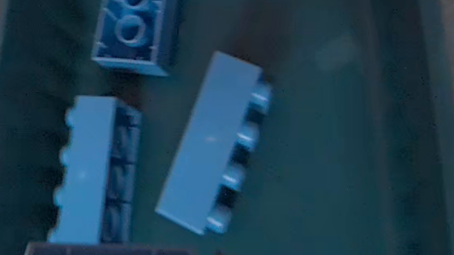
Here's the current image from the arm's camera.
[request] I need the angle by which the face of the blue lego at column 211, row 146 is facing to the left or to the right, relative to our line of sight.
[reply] Left by 8°
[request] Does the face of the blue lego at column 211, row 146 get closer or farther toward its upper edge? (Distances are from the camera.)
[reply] Farther
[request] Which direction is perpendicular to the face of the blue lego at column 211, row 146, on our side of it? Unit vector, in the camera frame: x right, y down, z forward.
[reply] [-0.11, -0.17, -0.98]
